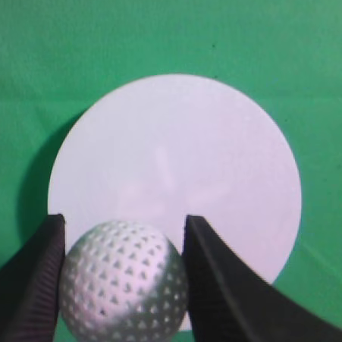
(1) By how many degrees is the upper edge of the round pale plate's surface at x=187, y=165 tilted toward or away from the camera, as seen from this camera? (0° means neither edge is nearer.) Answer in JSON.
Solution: {"direction": "toward", "degrees": 6}
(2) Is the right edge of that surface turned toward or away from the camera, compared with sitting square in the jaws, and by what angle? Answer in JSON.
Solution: {"direction": "toward", "degrees": 2}
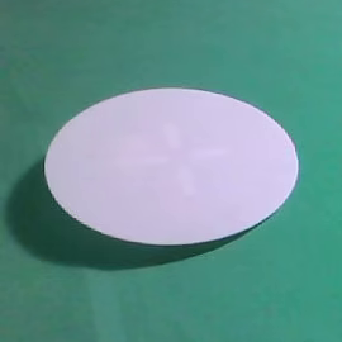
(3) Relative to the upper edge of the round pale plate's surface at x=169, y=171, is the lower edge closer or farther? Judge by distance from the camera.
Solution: Closer
